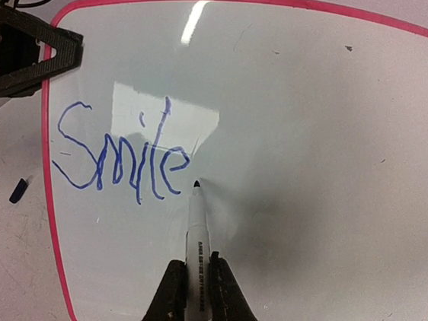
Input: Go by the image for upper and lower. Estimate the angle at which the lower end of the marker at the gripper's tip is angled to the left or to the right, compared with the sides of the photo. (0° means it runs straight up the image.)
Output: right by 1 degree
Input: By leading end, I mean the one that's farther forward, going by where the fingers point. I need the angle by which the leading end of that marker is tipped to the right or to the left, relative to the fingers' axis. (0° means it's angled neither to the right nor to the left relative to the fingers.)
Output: 0 degrees
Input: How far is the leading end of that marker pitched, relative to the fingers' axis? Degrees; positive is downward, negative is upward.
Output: 7
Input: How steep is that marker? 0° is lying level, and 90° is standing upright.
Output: 23 degrees
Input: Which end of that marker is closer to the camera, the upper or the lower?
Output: lower
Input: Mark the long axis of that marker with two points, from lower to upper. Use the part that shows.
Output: x=198, y=320 and x=197, y=180
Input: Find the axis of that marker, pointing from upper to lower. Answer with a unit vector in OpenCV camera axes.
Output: [0.07, 0.41, -0.91]
